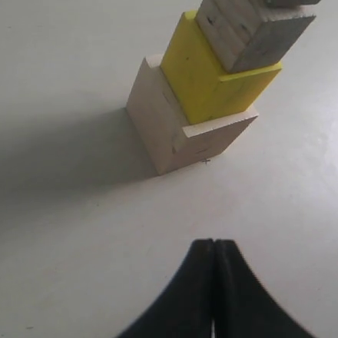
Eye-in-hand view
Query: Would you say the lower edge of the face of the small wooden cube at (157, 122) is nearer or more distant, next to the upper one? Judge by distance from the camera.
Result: more distant
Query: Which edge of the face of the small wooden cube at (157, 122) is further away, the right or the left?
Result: the left edge
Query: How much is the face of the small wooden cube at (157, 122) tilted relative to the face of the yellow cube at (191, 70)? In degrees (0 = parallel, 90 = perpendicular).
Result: 1°
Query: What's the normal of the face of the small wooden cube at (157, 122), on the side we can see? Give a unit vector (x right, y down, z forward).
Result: x=-0.85, y=0.30, z=-0.44
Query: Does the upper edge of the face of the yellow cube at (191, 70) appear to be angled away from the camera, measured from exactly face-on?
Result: no
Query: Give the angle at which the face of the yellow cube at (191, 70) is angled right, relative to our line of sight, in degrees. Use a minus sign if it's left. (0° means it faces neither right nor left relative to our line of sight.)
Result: -55
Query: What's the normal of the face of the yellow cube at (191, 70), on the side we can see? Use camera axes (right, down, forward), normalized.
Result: x=-0.84, y=0.29, z=-0.46
